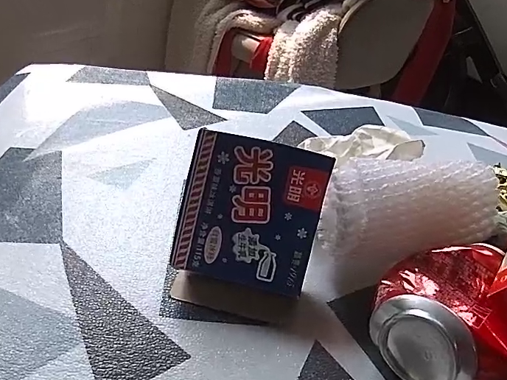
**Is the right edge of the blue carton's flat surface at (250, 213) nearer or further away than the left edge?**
nearer

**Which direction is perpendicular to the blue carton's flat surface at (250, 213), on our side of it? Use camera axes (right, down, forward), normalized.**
(-0.14, -0.09, -0.99)

